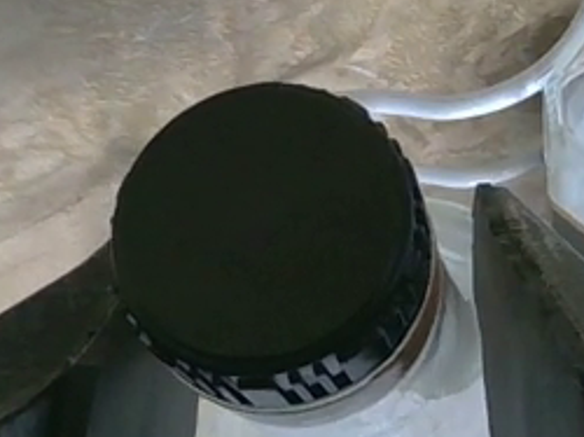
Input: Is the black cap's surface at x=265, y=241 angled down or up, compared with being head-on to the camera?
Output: up
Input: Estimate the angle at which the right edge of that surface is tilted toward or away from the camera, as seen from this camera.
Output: toward by 7°
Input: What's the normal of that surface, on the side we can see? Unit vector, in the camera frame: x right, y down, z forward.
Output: [-0.10, -0.22, -0.97]
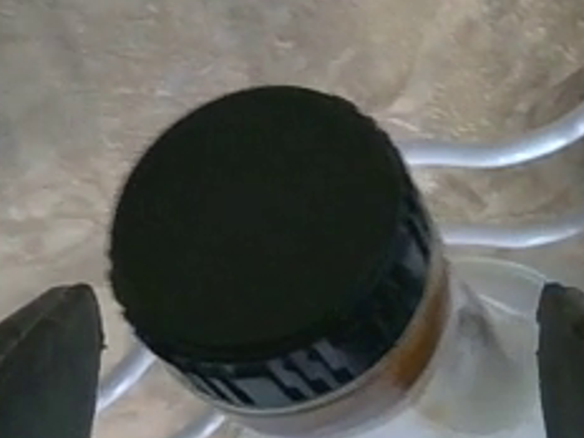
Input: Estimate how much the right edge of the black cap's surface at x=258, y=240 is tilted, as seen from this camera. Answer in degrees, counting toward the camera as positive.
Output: 15
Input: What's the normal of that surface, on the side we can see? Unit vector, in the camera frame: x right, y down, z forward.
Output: [-0.22, -0.40, -0.89]
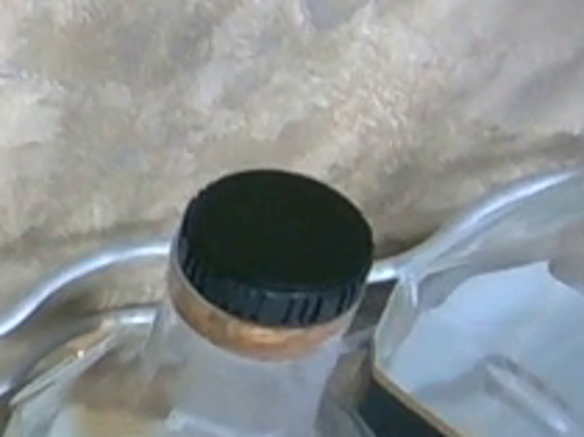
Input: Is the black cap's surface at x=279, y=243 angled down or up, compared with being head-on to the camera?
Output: up
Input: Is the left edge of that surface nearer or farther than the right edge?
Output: nearer
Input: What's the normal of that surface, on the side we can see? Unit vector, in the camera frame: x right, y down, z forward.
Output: [0.15, -0.45, -0.88]
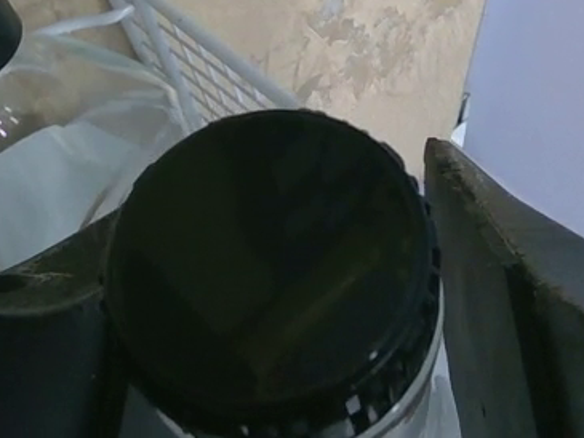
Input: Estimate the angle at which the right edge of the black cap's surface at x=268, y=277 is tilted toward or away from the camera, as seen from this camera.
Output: toward by 2°
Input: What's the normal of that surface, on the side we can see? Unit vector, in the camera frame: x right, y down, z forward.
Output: [0.00, -0.47, -0.88]
